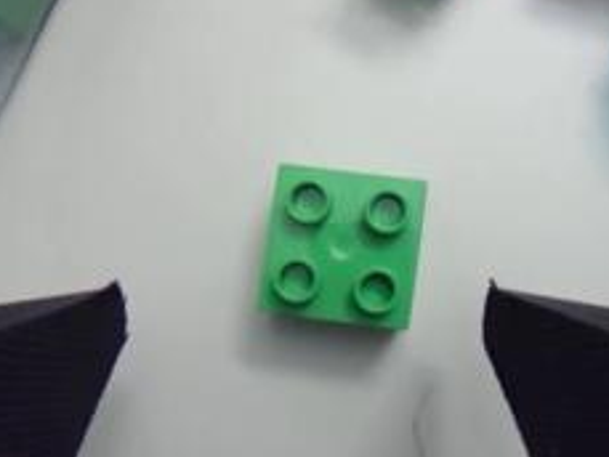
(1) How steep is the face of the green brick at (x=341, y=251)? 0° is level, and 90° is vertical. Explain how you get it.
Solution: Normal (right, down, forward): [-0.06, -0.07, -1.00]
Up: [-0.10, -0.07, -0.99]
Result: 2 deg.
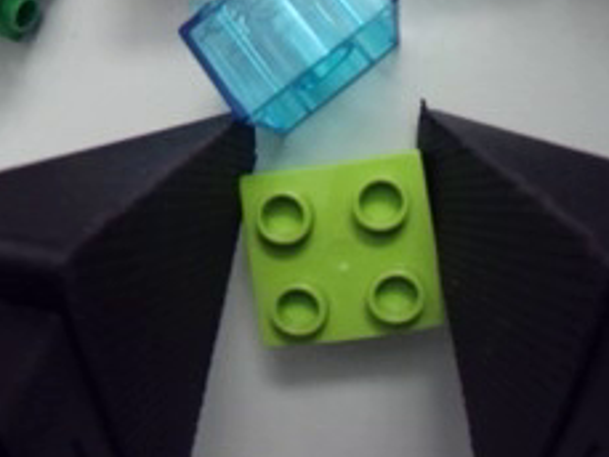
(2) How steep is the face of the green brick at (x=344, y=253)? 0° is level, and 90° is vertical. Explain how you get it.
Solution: Normal (right, down, forward): [-0.16, 0.08, -0.98]
Up: [-0.15, 0.10, -0.98]
Result: 1 deg.
